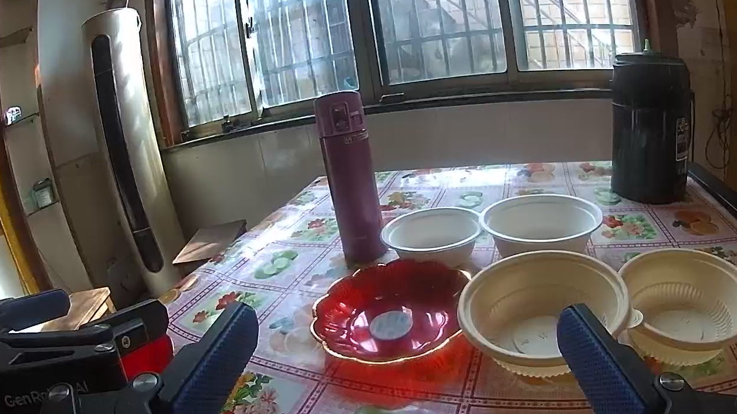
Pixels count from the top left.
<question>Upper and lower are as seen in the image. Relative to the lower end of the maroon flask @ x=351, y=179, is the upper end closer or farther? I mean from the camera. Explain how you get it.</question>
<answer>Ends: upper x=336, y=91; lower x=369, y=266
Axis, lower to upper (right, down, forward): [-0.17, -0.91, -0.37]
Result: Closer</answer>
